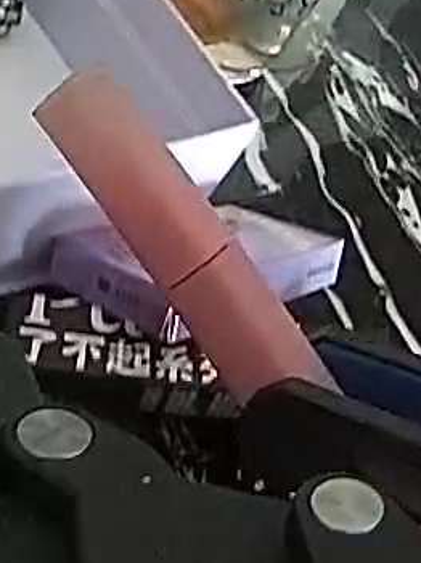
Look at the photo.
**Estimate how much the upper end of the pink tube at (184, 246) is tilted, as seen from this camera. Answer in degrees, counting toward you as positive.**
0

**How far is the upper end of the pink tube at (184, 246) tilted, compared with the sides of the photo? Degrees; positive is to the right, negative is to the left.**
-36

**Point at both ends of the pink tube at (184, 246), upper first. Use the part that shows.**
(62, 84) and (300, 410)

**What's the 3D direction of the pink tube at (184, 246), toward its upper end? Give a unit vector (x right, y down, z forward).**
[-0.60, -0.80, -0.05]

